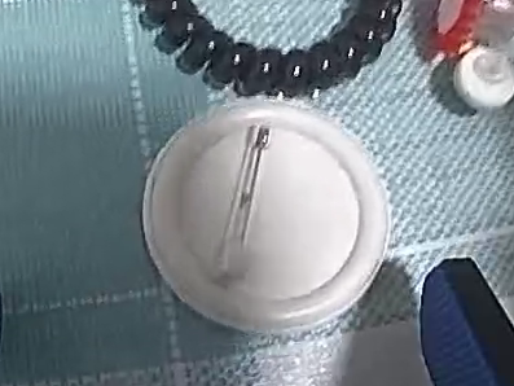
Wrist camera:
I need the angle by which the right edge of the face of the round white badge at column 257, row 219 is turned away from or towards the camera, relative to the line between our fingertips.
away from the camera by 5°
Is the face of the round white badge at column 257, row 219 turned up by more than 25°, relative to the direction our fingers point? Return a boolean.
true
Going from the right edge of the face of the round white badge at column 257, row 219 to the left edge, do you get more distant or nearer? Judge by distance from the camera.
nearer
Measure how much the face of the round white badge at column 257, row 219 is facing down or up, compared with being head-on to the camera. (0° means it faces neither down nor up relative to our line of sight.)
up by 18°
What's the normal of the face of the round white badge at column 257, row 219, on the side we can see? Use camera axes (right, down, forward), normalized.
[0.16, -0.33, -0.93]
